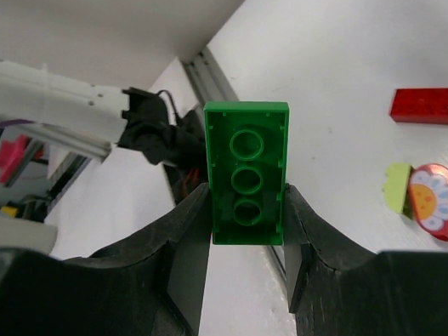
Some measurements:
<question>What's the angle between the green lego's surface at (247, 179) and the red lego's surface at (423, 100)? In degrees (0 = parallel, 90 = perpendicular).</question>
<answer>60°</answer>
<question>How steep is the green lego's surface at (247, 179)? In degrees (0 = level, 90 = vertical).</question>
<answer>62°</answer>
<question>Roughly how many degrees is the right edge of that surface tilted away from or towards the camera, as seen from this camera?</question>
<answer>towards by 1°</answer>
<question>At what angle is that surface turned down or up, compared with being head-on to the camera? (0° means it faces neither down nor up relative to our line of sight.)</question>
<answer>down by 29°</answer>
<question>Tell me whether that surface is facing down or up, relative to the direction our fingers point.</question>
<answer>up</answer>
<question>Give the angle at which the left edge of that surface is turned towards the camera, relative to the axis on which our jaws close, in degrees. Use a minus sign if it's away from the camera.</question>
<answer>1</answer>
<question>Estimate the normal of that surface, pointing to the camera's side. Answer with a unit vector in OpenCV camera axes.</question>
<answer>x=-0.08, y=0.45, z=-0.89</answer>
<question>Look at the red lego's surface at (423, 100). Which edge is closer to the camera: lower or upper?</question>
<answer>lower</answer>
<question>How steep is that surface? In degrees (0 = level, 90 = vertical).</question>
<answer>2°</answer>
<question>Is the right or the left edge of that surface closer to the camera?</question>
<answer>right</answer>
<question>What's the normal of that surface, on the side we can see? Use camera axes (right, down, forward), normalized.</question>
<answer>x=-0.71, y=-0.29, z=-0.64</answer>
